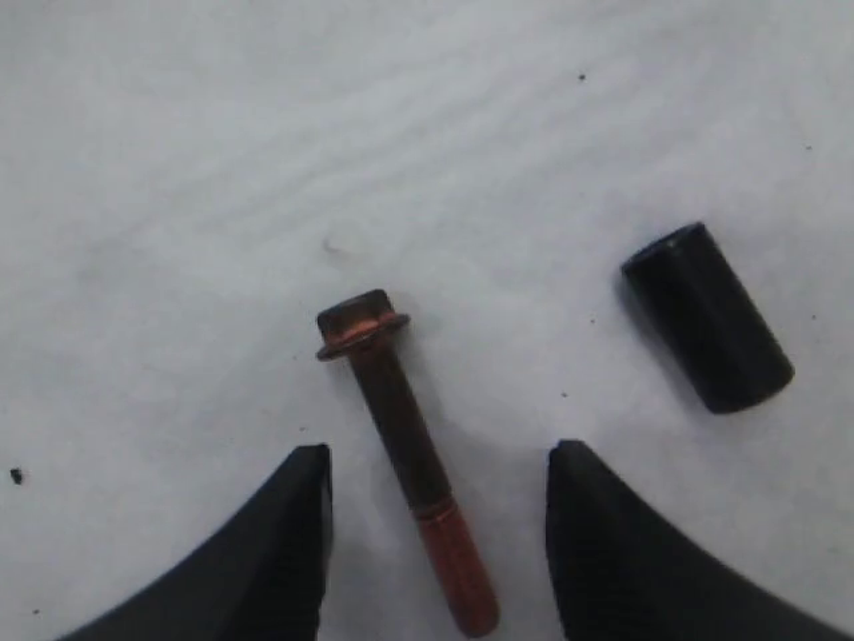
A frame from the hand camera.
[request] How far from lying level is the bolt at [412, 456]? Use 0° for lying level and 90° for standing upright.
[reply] 3°.
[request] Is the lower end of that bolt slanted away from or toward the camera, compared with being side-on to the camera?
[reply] Away.
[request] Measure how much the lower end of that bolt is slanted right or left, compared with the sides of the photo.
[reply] 22° right.
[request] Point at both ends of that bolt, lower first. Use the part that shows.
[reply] [484, 635] and [350, 299]
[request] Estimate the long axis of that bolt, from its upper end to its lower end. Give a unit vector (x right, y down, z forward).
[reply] [0.37, 0.93, 0.09]
